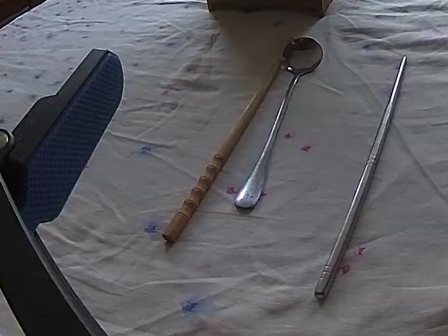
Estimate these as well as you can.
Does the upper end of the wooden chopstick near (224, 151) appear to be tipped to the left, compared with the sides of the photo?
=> No
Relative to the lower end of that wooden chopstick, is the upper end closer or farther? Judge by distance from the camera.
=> Farther
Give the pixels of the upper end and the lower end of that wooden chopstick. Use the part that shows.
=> (282, 58) and (165, 241)
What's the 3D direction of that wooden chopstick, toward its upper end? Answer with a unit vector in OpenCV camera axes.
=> (0.40, -0.69, 0.60)
